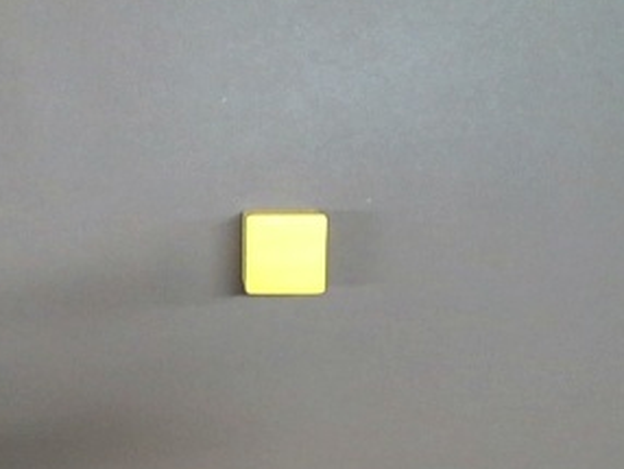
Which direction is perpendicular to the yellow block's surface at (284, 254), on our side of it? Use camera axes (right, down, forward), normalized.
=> [0.08, 0.06, -1.00]
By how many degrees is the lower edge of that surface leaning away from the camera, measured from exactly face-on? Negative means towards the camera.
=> 5
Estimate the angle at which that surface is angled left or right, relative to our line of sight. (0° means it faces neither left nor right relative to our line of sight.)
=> 3° right.
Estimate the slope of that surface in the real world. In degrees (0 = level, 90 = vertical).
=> 3°.
